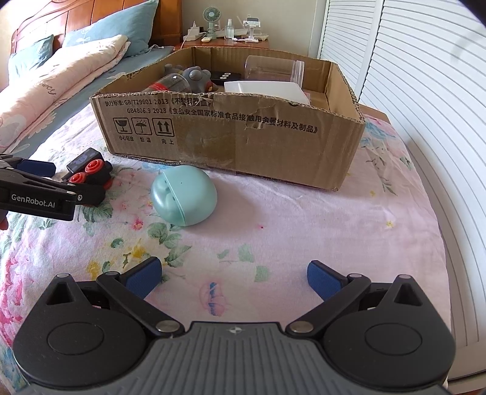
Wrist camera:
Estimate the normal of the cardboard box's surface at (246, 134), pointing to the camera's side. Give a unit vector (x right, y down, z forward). (-0.23, 0.71, -0.66)
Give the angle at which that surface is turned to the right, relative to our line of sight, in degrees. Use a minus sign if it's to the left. -14
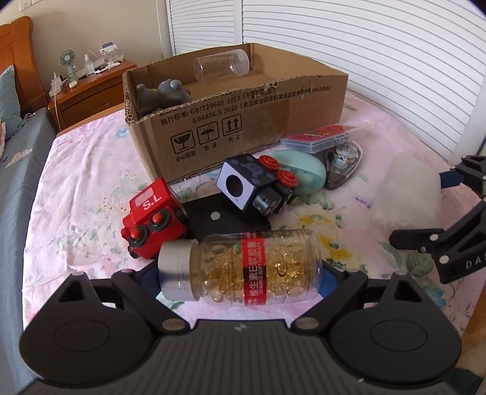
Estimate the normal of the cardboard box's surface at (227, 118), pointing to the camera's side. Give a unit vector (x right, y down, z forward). (0.48, 0.65, -0.59)
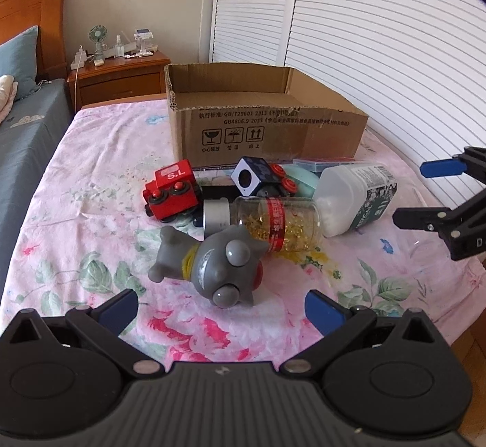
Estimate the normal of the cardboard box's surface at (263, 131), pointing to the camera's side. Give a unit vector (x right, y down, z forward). (0.30, 0.73, -0.62)
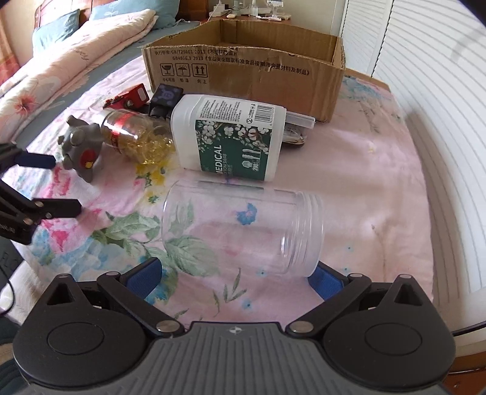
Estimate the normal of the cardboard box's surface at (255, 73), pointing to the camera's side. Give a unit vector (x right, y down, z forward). (-0.33, 0.76, -0.56)
